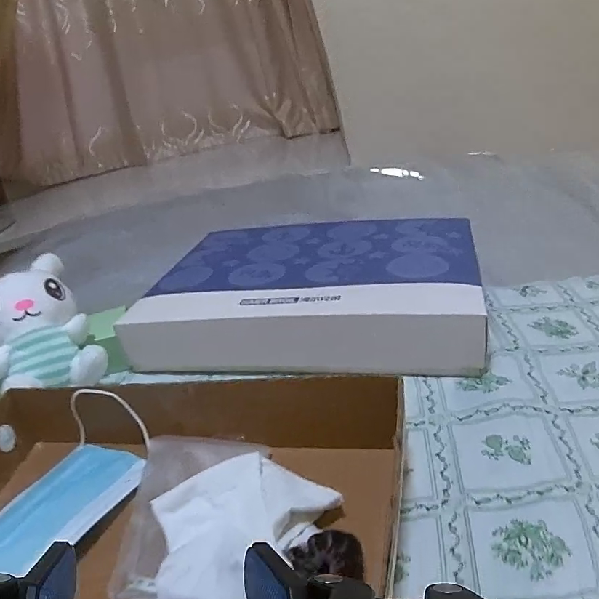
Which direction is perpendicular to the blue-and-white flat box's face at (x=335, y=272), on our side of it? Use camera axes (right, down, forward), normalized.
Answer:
(-0.16, -0.90, -0.41)
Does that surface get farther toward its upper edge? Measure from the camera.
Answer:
yes
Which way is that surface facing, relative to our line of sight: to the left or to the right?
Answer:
to the left
